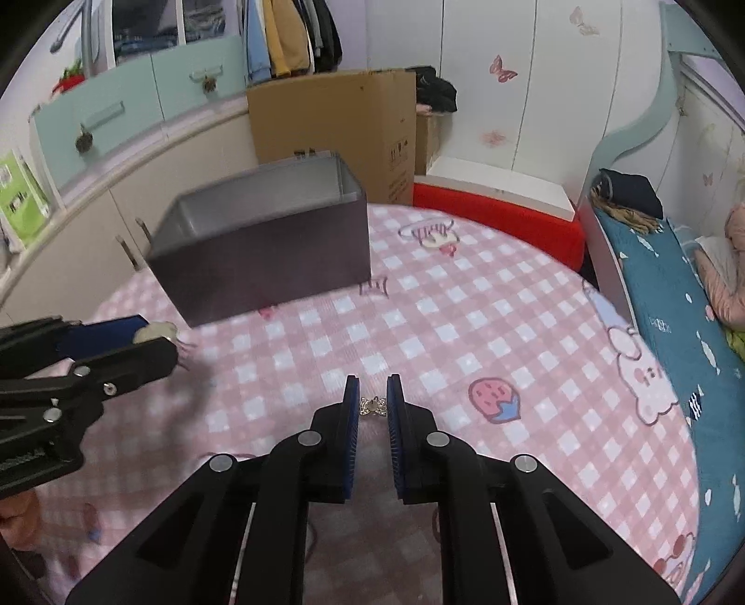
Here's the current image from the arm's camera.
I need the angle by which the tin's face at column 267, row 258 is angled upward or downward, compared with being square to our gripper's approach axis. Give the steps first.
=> Normal (right, down, forward): [0.32, 0.68, -0.66]
Fingers: [0.00, -0.22, 0.97]
Result: 33 deg downward
